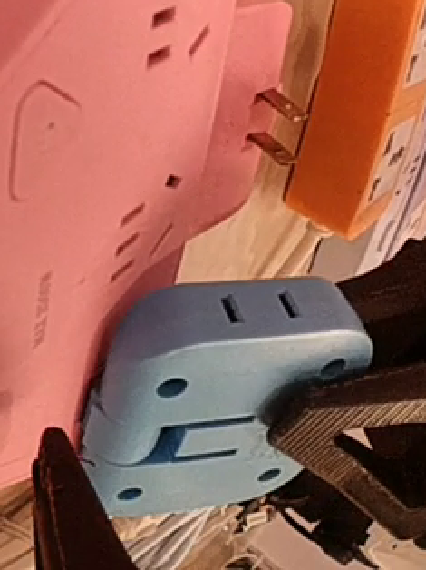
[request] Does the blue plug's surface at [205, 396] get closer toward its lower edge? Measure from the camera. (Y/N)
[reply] N
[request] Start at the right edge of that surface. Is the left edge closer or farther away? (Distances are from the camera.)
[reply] Closer.
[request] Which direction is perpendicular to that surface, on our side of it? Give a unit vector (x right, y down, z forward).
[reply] (0.29, 0.65, -0.71)
